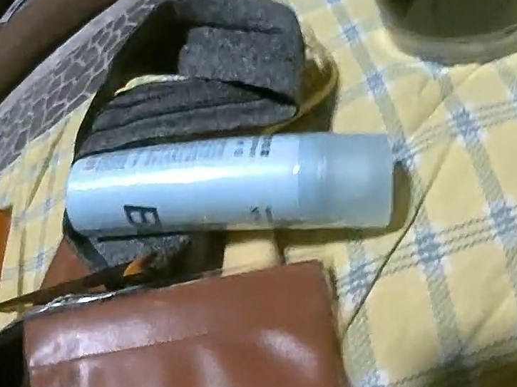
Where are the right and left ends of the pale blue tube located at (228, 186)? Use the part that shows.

(394, 183) and (65, 201)

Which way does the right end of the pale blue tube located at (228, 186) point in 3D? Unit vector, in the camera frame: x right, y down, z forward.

(0.98, -0.03, -0.21)

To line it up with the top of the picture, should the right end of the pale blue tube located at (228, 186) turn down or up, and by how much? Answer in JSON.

{"turn": "down", "degrees": 3}

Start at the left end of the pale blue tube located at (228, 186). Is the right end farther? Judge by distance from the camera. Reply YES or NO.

NO

